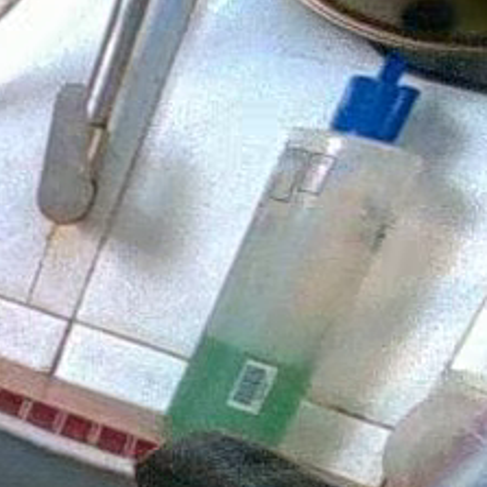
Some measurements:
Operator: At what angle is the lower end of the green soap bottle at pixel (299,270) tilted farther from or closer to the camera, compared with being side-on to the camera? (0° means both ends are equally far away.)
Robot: closer to the camera by 1 deg
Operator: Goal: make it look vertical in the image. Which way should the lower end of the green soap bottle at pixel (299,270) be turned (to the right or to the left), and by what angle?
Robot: turn it to the right by 27 deg
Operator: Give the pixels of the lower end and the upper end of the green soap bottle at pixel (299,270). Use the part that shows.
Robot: (208,452) and (406,58)
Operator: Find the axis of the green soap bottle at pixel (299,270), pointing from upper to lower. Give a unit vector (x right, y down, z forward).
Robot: x=-0.37, y=0.93, z=-0.03
